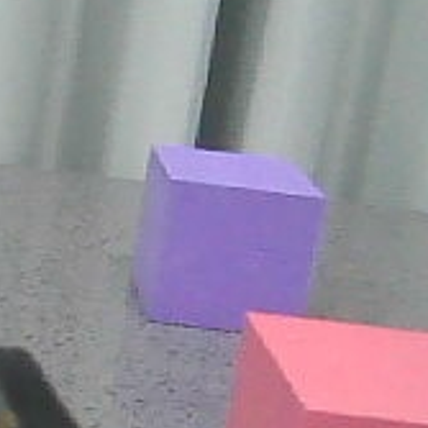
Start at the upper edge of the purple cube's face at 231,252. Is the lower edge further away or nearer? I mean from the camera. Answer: Further away
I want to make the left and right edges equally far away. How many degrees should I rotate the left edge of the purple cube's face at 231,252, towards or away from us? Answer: Turn it away from us by 12 degrees
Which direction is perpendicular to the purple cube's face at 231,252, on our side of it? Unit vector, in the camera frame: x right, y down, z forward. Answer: (0.18, 0.30, -0.94)
